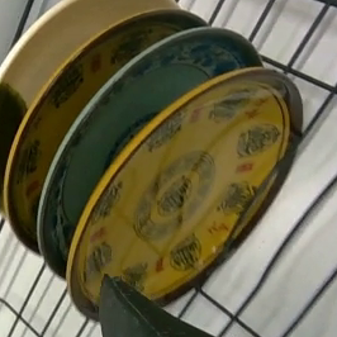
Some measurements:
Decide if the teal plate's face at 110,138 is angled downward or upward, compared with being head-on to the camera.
down
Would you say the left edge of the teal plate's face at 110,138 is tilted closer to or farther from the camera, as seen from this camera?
closer
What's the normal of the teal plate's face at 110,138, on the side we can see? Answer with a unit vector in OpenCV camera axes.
(0.70, 0.46, -0.55)
